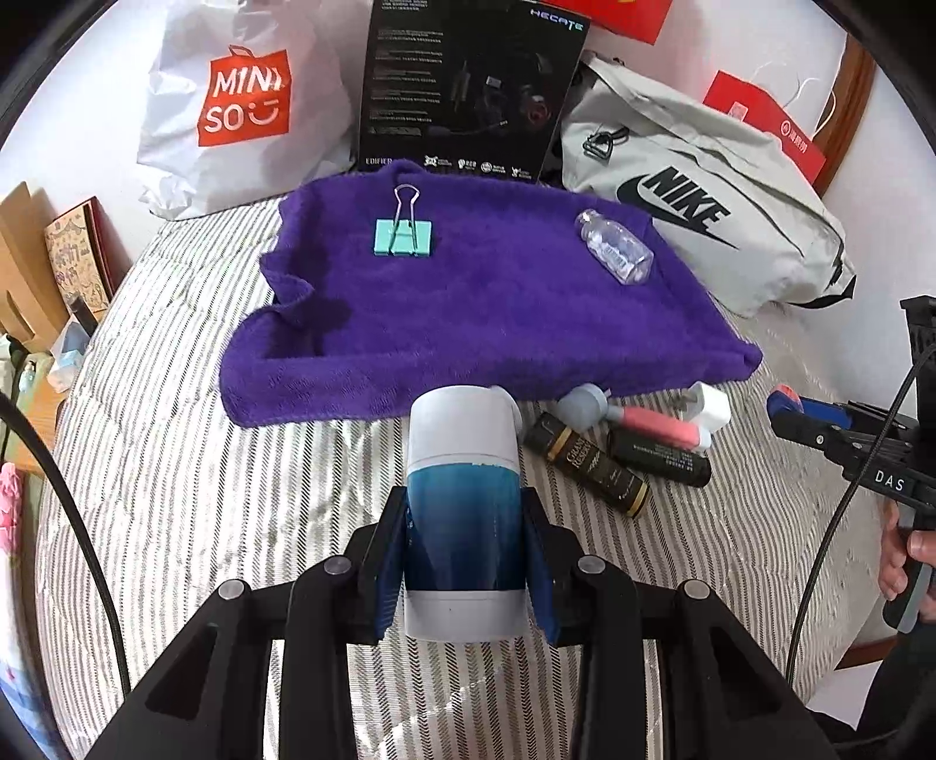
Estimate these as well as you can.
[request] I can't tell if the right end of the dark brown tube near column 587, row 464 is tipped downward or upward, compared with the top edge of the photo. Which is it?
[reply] down
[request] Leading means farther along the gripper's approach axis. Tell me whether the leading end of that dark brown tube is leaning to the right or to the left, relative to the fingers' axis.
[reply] left
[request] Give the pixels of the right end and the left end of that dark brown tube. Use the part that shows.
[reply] column 643, row 505 and column 531, row 424
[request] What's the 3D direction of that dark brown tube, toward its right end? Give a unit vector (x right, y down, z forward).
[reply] [0.80, 0.55, -0.23]
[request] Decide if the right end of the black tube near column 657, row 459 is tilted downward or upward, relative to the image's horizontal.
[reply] down
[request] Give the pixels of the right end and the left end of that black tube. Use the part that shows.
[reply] column 711, row 477 and column 603, row 440
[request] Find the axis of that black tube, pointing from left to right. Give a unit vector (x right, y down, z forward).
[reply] [0.95, 0.31, -0.03]
